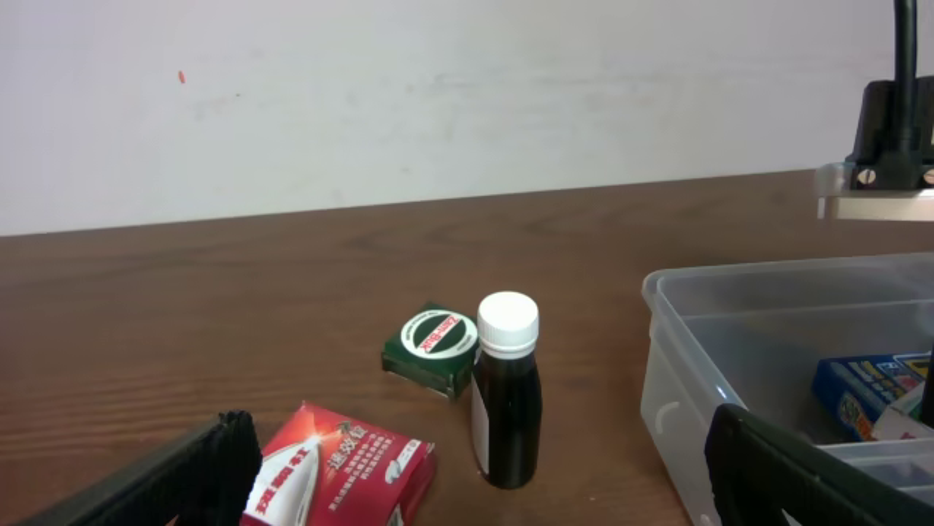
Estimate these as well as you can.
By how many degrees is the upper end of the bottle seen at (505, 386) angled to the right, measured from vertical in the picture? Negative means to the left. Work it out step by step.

Ends: upper (505, 292); lower (505, 488)
Result: 0

